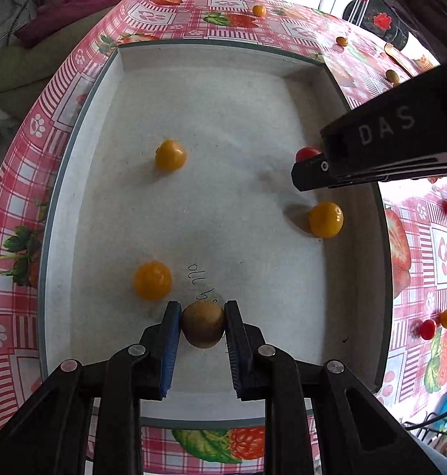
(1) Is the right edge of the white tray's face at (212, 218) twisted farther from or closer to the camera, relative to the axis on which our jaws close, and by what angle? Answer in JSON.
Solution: {"direction": "none", "degrees": 0}
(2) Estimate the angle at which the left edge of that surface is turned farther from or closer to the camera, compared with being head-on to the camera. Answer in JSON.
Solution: {"direction": "closer", "degrees": 4}
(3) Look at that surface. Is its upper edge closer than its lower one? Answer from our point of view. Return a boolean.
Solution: false
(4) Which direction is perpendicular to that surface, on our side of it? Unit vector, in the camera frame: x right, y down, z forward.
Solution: [0.11, -0.24, -0.96]
